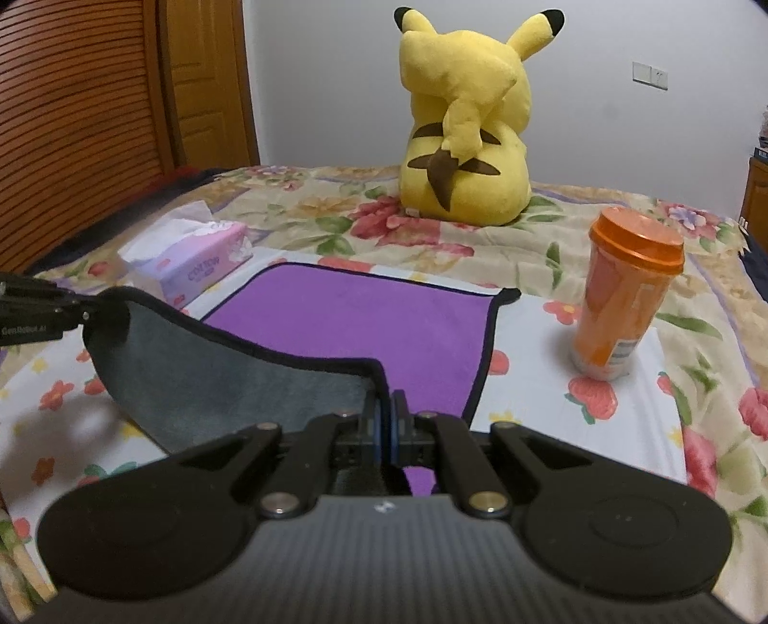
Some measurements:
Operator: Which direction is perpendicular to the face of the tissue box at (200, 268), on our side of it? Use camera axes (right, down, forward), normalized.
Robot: x=0.91, y=0.23, z=-0.34
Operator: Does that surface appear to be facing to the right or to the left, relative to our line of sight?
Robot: right
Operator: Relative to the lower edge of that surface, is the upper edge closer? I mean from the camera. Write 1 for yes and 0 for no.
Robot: 1
